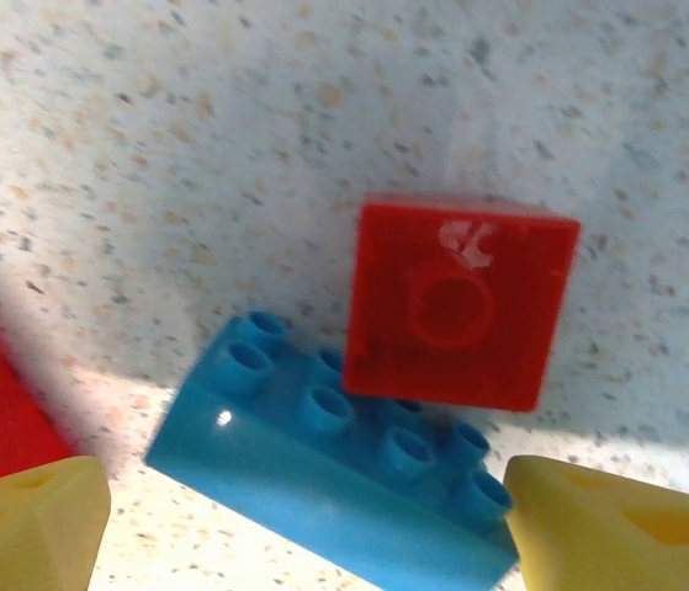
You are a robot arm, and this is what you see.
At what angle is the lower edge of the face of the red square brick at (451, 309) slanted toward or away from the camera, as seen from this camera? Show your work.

Normal (right, down, forward): (-0.15, 0.30, -0.94)
Result: 19° away from the camera

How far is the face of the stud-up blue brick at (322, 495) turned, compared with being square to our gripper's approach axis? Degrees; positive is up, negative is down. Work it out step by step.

Normal (right, down, forward): (-0.03, 0.27, -0.96)
Fingers: (-0.08, -0.43, 0.90)
Result: 10

